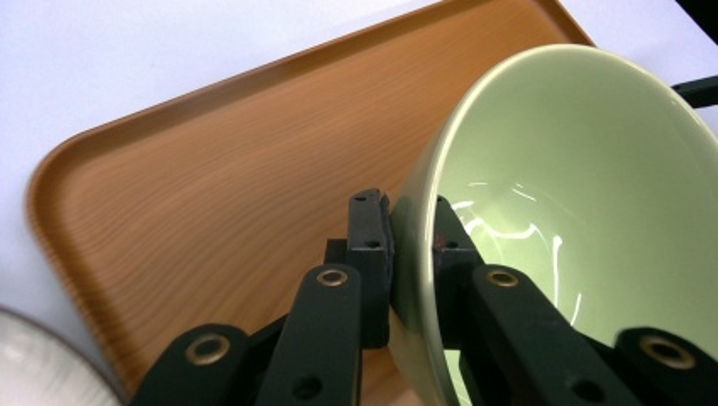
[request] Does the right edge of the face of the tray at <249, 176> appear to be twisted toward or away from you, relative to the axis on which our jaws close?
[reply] away
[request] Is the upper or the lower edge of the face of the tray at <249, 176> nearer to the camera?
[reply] lower
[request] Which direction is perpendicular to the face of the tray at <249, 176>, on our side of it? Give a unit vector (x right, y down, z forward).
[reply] [0.31, -0.31, -0.90]
